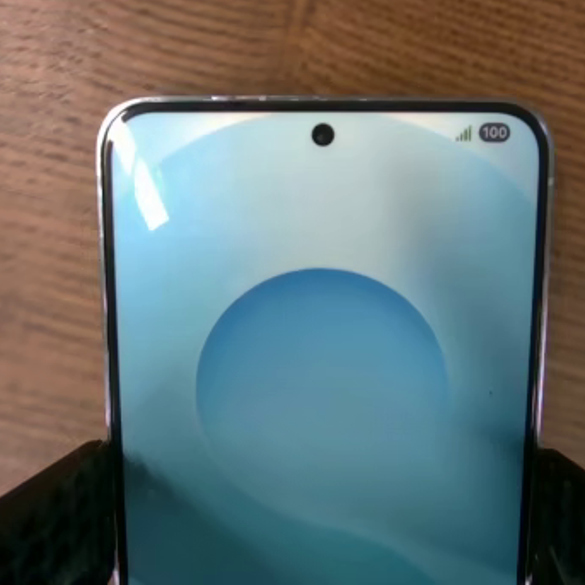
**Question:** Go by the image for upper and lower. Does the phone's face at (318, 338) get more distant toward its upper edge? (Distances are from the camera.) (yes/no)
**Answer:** No

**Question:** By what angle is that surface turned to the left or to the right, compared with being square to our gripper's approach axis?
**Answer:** To the right by 3°

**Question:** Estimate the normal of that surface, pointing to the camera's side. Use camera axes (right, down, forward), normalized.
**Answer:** x=-0.02, y=0.13, z=-0.99

